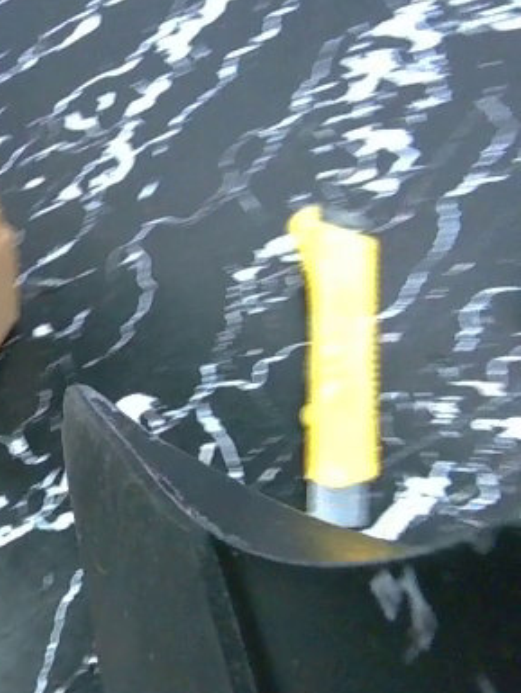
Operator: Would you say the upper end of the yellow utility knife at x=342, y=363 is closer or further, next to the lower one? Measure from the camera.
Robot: further
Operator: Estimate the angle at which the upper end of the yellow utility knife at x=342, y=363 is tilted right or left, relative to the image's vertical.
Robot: 2° right
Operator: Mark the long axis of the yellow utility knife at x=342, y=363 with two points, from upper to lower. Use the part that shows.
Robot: x=347, y=205 and x=337, y=525
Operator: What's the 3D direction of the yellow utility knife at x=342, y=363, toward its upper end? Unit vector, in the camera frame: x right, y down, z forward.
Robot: x=0.08, y=-0.90, z=0.44
